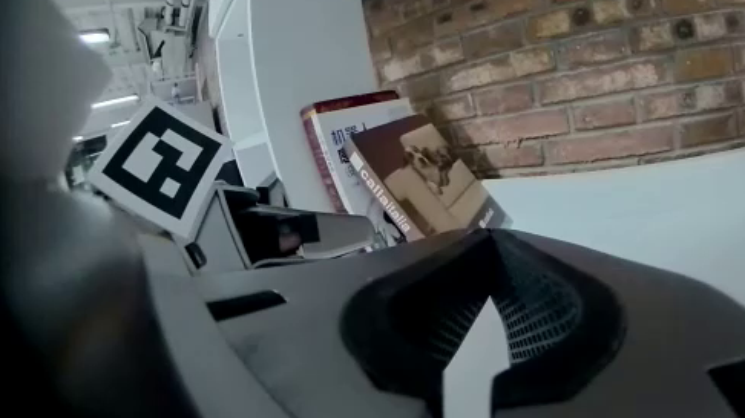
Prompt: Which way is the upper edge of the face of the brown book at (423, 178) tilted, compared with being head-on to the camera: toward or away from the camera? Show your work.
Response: Normal (right, down, forward): (0.35, -0.34, -0.87)
Result: away from the camera

